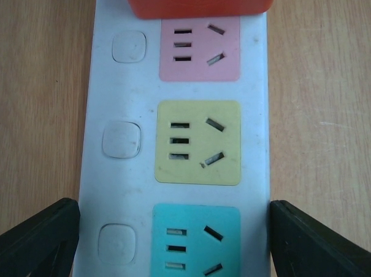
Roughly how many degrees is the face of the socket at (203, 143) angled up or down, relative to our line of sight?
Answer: up by 5 degrees
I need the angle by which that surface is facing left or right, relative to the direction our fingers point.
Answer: left by 6 degrees
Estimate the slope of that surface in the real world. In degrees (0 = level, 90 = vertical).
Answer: 0 degrees
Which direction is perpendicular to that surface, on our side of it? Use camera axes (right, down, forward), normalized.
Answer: (-0.04, -0.11, -0.99)
